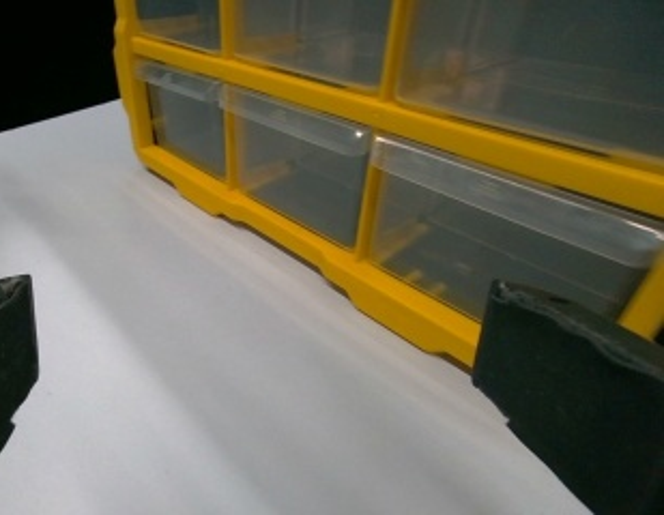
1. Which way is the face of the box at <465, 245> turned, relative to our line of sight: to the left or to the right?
to the left
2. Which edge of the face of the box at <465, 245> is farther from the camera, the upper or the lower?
the lower edge
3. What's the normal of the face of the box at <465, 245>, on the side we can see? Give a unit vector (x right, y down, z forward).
x=-0.65, y=0.41, z=-0.64
